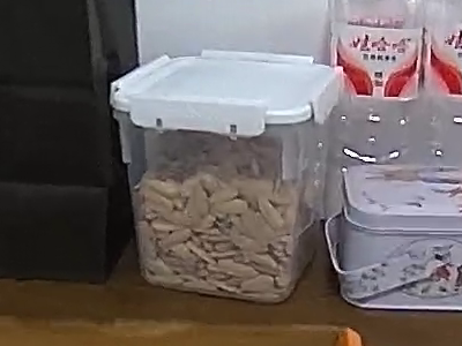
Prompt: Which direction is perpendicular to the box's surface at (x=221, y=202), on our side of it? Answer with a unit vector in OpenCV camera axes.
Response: x=-0.25, y=0.35, z=-0.90

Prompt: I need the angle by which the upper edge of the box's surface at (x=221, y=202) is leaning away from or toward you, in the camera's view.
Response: toward me by 23 deg

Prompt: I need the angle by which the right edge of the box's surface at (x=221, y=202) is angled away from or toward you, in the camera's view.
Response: toward me by 16 deg

